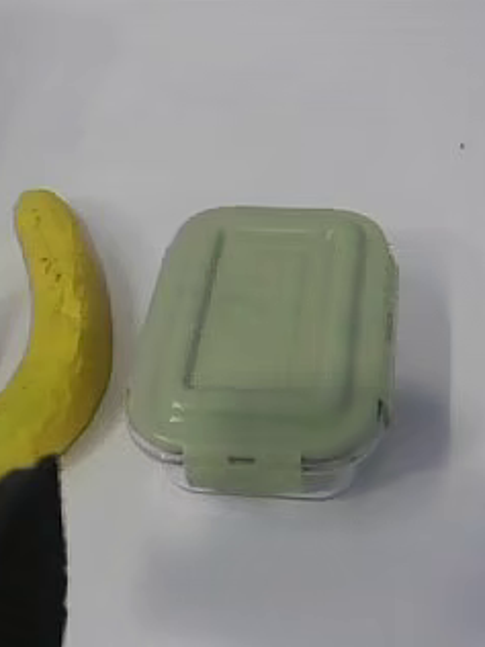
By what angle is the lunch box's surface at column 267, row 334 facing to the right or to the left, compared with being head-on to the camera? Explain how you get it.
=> Normal (right, down, forward): x=-0.08, y=-0.68, z=-0.73
Result: 5° left
